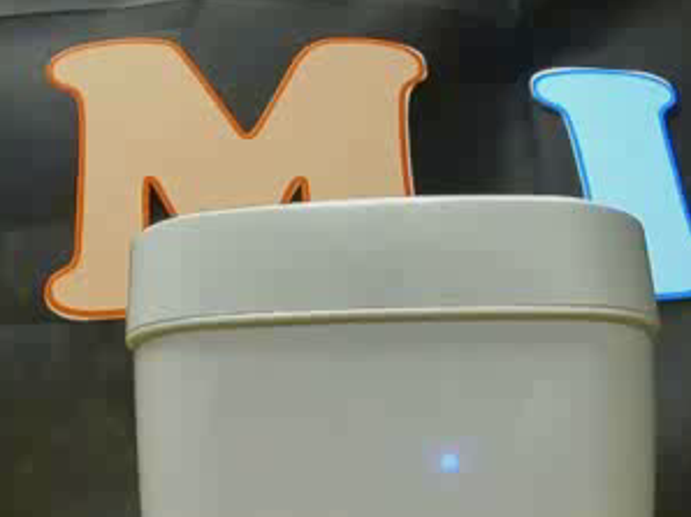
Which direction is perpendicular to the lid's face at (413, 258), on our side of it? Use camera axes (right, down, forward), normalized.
x=-0.02, y=-0.25, z=-0.97
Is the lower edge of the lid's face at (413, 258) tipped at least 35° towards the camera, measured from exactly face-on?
no
